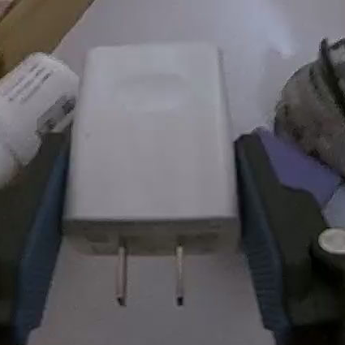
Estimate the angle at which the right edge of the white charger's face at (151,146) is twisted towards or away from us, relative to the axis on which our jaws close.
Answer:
1 degree towards
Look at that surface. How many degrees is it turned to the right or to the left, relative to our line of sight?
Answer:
0 degrees
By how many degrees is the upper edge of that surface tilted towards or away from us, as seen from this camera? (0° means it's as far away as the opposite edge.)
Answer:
31 degrees away
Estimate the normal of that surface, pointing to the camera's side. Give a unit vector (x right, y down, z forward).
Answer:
[0.03, -0.48, -0.88]
